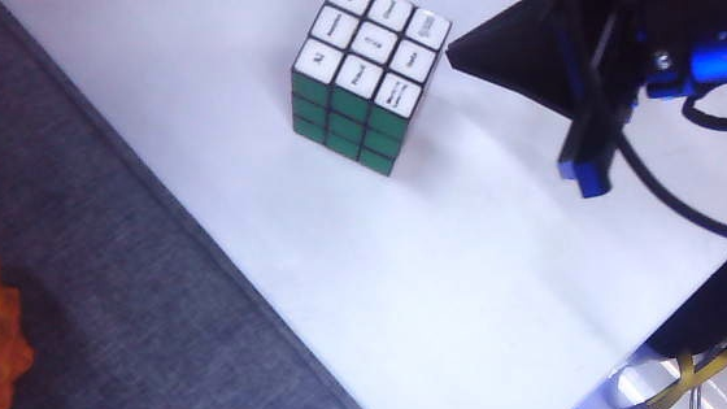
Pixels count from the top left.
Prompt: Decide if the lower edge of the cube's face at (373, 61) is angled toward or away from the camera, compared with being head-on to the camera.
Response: Toward the camera.

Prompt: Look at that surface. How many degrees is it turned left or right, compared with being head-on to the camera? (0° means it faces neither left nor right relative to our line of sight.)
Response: Right by 7°.

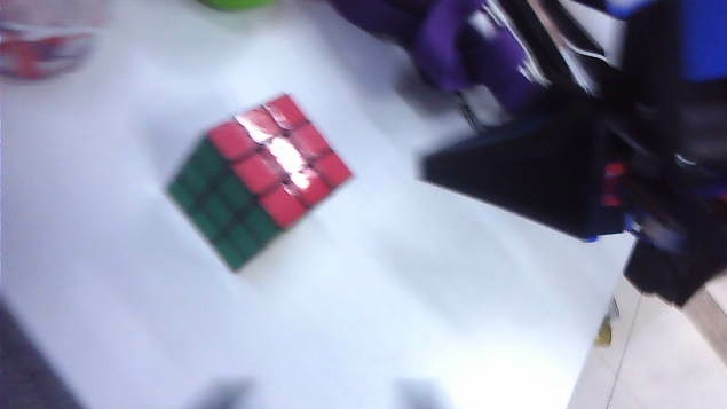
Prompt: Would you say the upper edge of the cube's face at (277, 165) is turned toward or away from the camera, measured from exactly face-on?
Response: Away from the camera.

